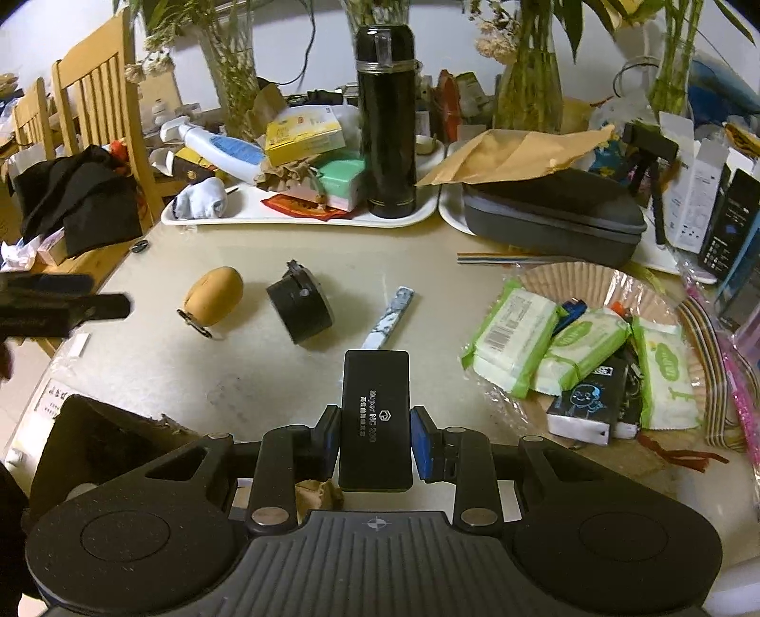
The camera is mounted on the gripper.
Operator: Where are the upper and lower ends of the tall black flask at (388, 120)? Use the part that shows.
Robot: (383, 24) and (393, 218)
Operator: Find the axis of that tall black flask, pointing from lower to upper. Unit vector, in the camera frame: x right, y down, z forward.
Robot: x=-0.05, y=-0.65, z=-0.76
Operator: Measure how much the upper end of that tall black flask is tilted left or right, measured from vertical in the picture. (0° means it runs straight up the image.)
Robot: Left by 3 deg.
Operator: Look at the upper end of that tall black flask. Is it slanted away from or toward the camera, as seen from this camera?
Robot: Toward.
